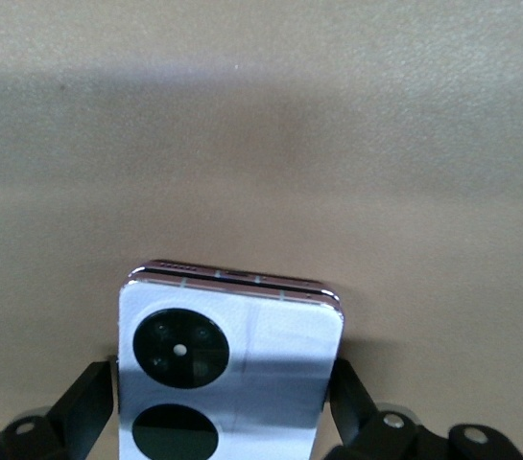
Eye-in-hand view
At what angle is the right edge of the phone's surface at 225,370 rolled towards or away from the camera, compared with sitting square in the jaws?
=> towards by 3 degrees
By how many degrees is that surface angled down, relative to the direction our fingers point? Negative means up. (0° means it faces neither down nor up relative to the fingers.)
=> 12
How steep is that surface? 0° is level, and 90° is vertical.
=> 2 degrees
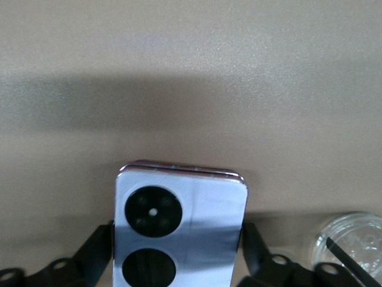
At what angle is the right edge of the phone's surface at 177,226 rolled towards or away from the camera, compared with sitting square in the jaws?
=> away by 2 degrees
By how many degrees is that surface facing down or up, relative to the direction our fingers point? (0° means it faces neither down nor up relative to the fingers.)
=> down by 4 degrees
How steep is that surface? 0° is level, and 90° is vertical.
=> 4 degrees
